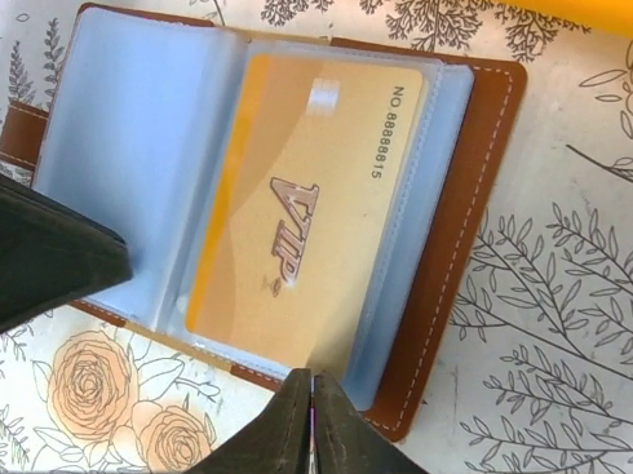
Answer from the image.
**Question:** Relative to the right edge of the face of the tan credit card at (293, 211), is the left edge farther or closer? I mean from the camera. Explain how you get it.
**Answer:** Normal (right, down, forward): x=-0.37, y=-0.17, z=-0.92
Result: Farther.

